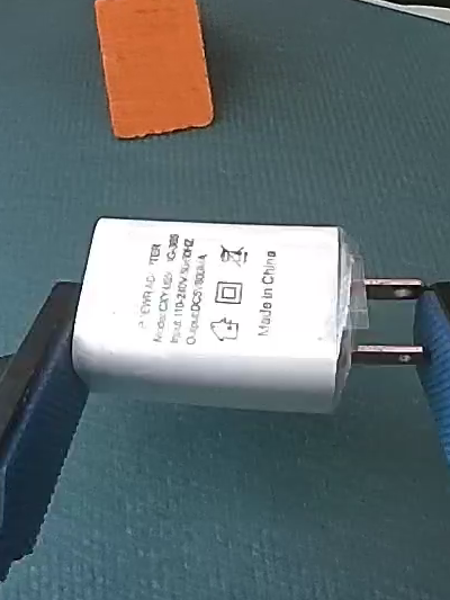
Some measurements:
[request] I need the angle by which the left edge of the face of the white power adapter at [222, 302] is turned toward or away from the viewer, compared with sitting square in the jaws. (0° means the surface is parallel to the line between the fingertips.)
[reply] Away from the viewer by 3°.
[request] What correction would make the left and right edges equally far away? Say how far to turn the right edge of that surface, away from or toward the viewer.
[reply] Turn it away from the viewer by 6°.
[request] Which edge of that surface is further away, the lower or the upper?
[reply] The upper edge.
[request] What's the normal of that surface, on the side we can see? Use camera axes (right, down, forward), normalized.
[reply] (-0.08, -0.41, -0.91)
